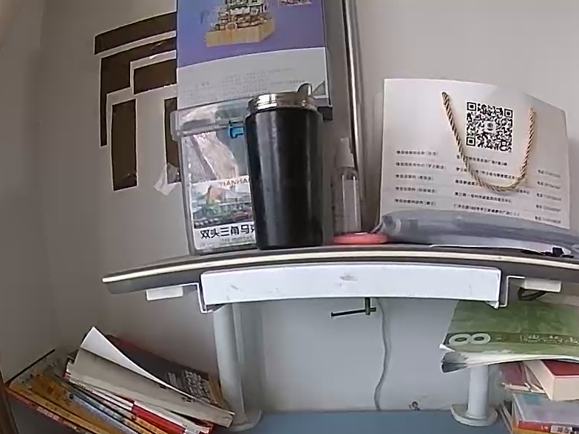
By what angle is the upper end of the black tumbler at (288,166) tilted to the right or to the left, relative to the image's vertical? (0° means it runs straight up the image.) To the left by 5°
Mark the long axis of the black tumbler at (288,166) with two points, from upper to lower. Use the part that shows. (281,86) and (294,248)
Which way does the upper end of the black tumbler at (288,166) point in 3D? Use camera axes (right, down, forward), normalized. (-0.08, -1.00, 0.00)
